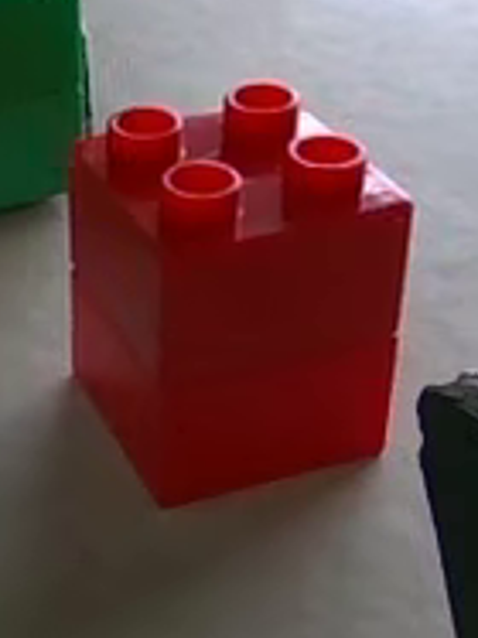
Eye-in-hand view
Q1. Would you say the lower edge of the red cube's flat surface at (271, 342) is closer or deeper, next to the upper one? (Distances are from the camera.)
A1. Deeper

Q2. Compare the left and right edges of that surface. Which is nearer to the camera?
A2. The left edge

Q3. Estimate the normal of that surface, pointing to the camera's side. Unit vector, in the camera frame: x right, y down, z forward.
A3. (0.40, 0.52, -0.75)

